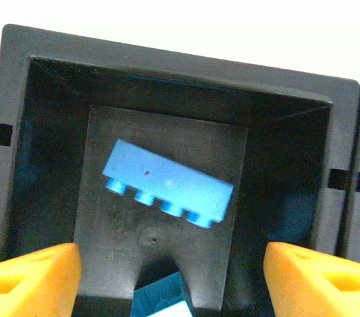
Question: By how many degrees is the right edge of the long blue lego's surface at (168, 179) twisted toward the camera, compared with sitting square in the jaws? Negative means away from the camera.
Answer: -4

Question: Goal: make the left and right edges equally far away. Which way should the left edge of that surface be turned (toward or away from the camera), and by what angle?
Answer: turn it 4° away from the camera

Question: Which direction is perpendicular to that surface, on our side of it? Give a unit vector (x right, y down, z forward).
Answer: x=0.11, y=0.02, z=-0.99

